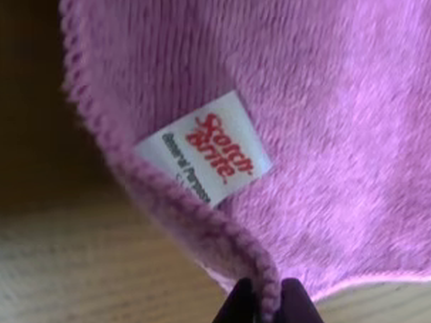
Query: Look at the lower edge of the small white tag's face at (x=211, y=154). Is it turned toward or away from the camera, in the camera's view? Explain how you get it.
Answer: Normal (right, down, forward): x=0.49, y=0.30, z=-0.82
Result: away from the camera
